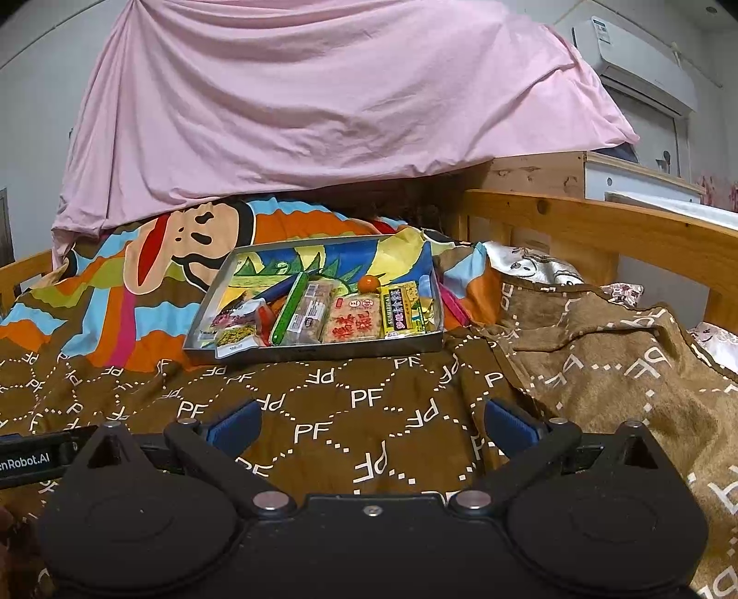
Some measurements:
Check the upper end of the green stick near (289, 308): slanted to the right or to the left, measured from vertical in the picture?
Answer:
right
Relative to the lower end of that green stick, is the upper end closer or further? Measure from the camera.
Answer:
further
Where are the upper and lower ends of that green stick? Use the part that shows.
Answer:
(306, 272) and (273, 345)
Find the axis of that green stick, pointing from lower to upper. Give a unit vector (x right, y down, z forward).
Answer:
[0.17, -0.68, 0.72]
